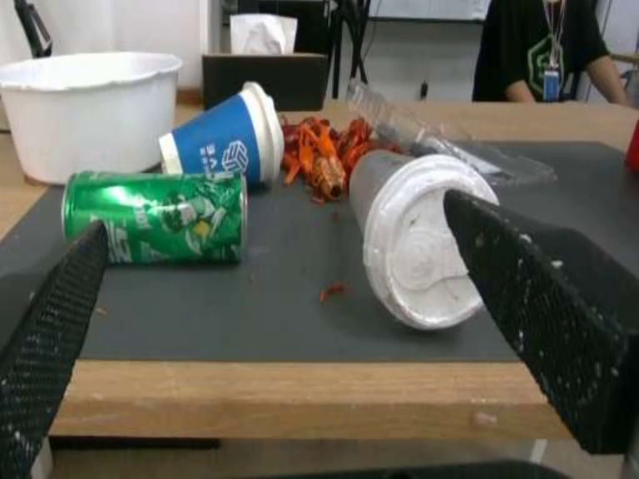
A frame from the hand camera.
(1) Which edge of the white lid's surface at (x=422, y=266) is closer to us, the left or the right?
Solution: left
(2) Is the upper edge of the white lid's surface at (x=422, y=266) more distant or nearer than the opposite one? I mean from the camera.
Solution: nearer
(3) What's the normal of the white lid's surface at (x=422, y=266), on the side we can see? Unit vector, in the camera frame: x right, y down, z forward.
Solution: (0.10, 0.29, -0.95)
